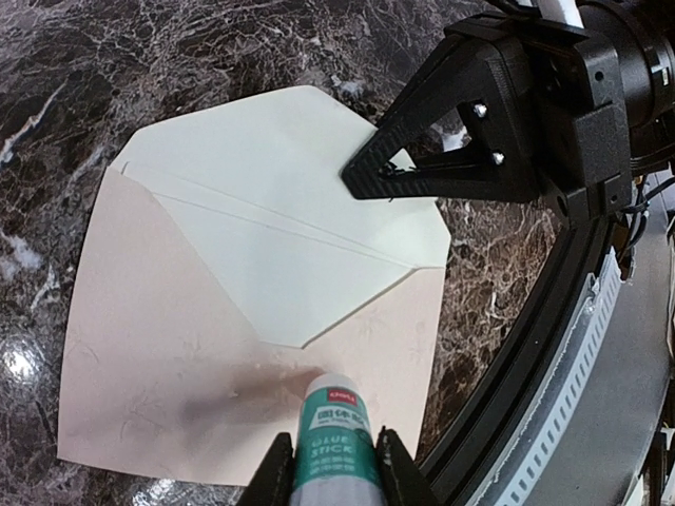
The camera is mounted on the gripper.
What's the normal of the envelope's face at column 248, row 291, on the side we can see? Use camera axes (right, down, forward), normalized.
(0.46, -0.10, -0.88)
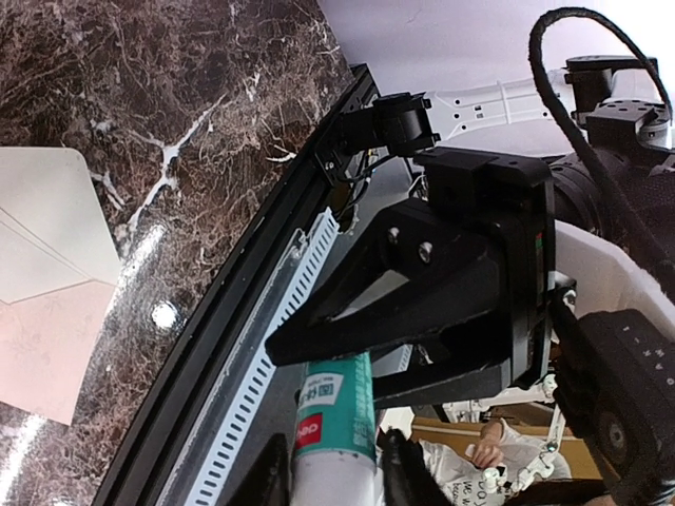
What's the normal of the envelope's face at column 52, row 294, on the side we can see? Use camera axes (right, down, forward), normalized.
(0.86, -0.04, -0.52)
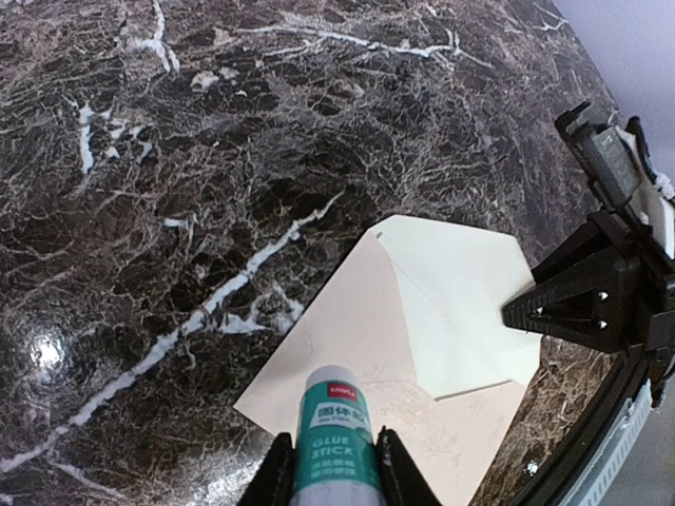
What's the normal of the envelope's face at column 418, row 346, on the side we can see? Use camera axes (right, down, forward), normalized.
(0.39, -0.21, -0.90)
